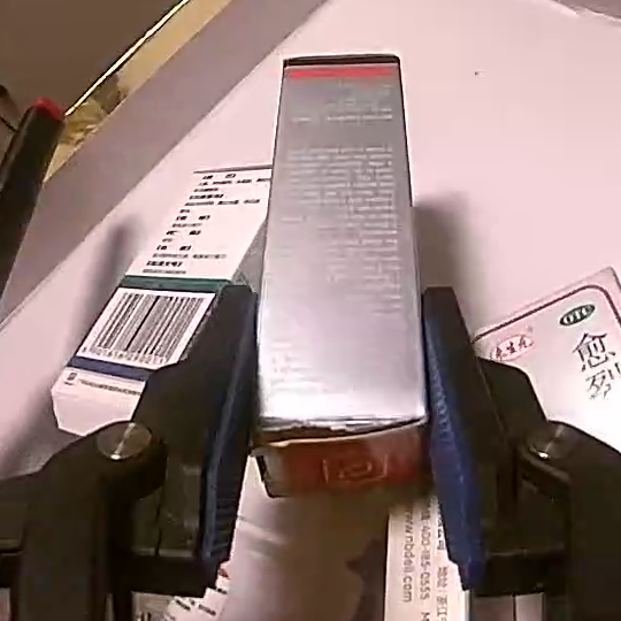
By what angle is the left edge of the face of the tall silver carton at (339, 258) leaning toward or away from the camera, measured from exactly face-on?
Away by 9°
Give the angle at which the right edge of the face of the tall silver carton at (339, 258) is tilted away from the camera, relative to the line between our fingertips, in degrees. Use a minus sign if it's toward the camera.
-8
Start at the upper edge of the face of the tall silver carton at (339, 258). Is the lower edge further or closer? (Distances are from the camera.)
Closer
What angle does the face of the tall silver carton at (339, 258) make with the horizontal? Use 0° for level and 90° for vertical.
18°
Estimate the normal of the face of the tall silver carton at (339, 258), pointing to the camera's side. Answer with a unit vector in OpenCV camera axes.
x=-0.16, y=-0.46, z=-0.88
